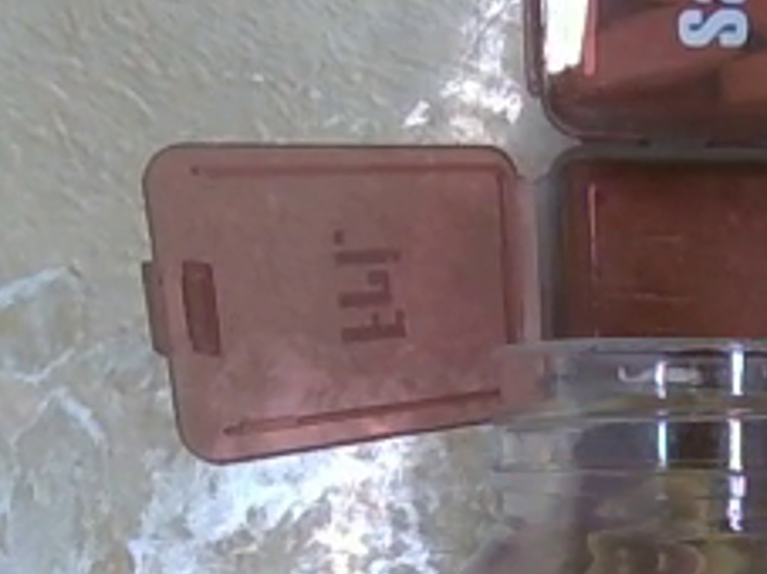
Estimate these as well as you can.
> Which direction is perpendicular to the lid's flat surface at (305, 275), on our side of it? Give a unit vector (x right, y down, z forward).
x=0.52, y=0.08, z=-0.85
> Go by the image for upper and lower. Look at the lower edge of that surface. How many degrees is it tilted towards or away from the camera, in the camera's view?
5 degrees away from the camera
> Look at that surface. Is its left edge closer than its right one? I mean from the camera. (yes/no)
yes
